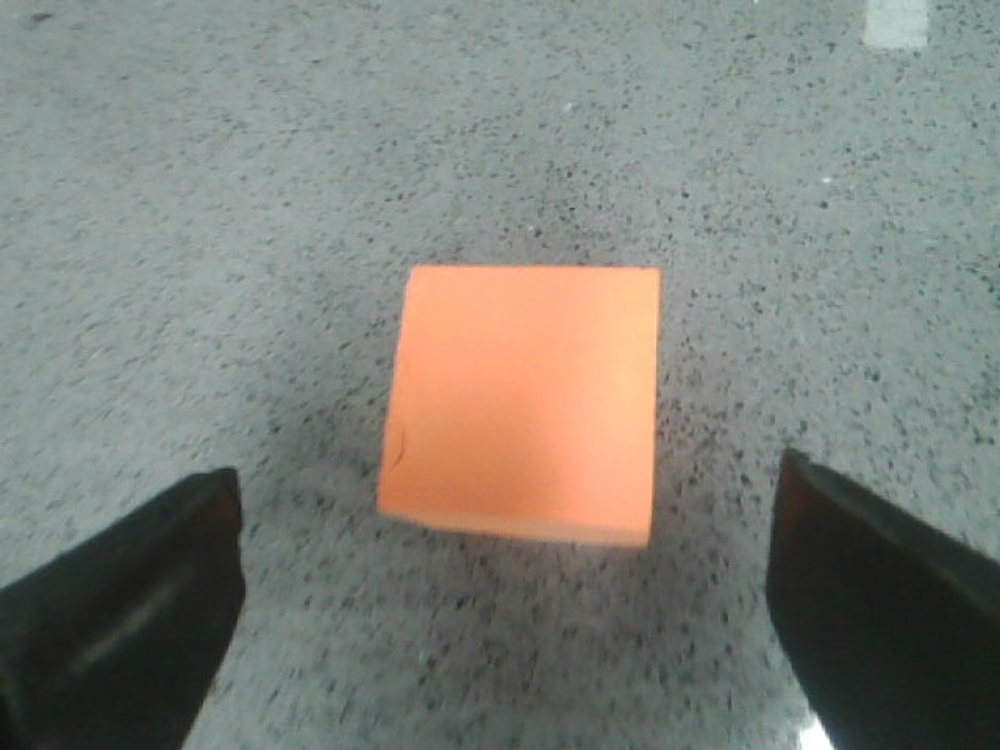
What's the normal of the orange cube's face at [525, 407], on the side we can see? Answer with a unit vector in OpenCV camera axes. (-0.17, -0.28, -0.94)
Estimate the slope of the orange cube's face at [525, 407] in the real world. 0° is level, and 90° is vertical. 0 deg.
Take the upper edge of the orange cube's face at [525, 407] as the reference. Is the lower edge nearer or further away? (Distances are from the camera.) Nearer.
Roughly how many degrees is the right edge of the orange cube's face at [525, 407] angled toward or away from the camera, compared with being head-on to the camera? Toward by 8 deg.
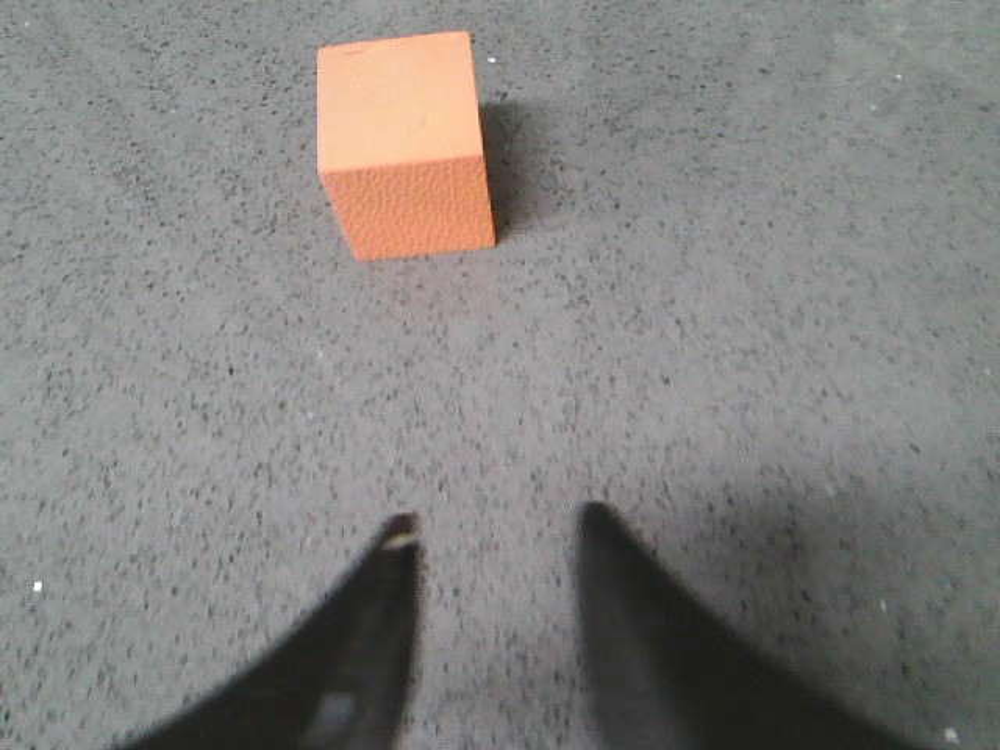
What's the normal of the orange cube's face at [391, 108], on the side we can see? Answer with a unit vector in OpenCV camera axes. (-0.05, -0.42, -0.91)
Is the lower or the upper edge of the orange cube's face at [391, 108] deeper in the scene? Upper.
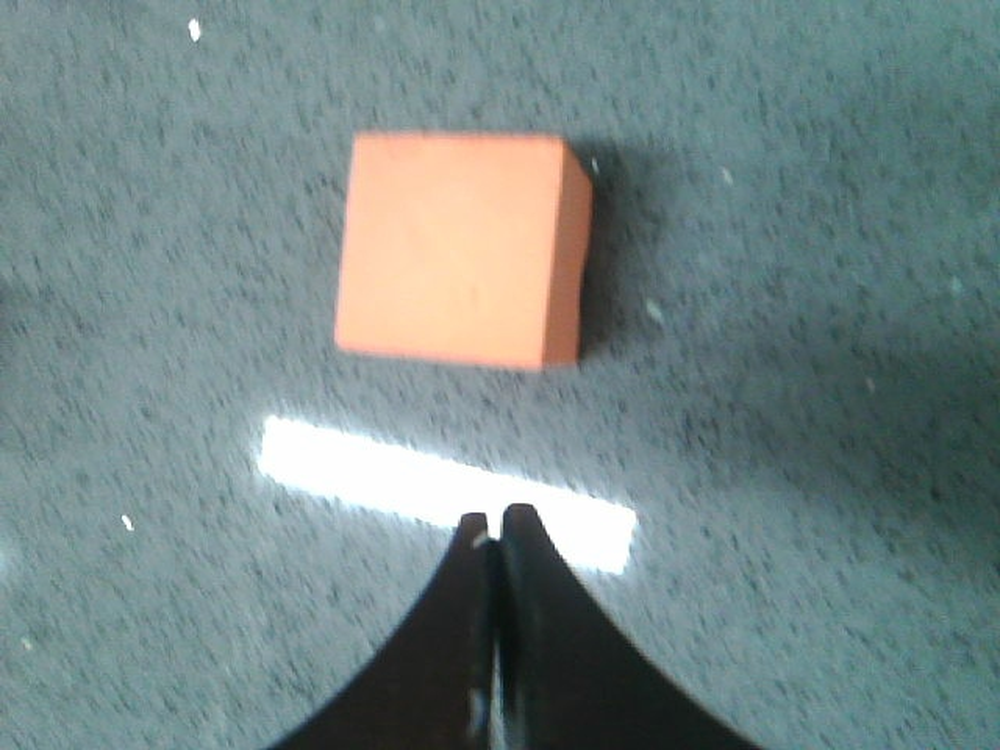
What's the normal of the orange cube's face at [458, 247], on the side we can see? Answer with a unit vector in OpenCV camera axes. (-0.24, 0.01, -0.97)
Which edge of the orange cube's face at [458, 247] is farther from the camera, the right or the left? Left.
